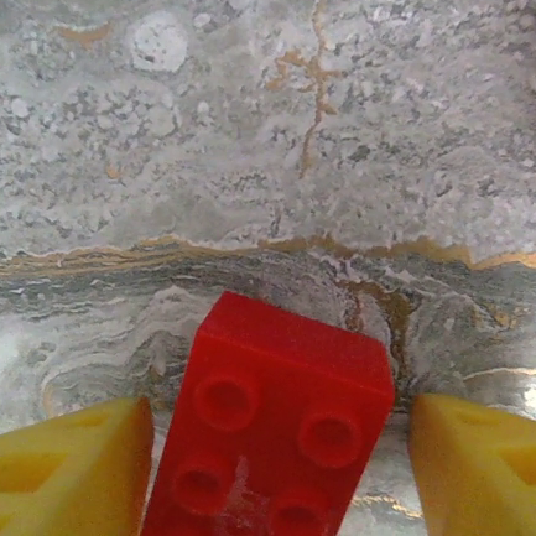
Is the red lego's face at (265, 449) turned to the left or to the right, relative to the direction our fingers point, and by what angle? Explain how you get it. Normal (right, down, forward): [-0.08, 0.28, -0.96]
Fingers: [0.02, -0.48, 0.88]
Result: left by 4°
